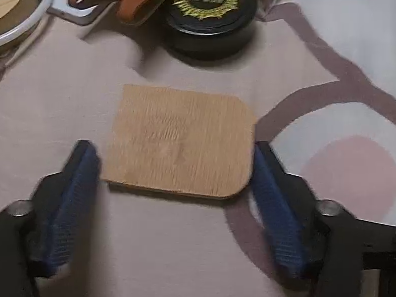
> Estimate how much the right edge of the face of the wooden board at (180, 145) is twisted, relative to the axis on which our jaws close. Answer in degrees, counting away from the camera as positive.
-6
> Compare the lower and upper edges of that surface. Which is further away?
the upper edge
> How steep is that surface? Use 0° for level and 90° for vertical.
2 deg
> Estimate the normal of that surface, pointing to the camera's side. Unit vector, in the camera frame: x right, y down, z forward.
(-0.02, -0.31, -0.95)
